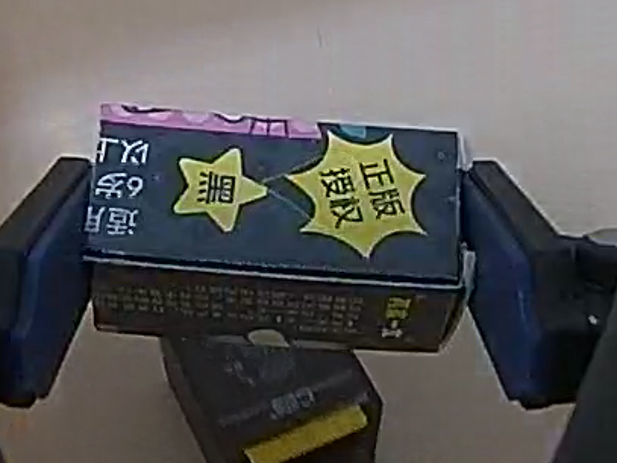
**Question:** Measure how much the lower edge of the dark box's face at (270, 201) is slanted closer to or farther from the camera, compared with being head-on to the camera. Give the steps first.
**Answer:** Normal (right, down, forward): (0.08, -0.53, -0.85)
Result: 33 degrees closer to the camera

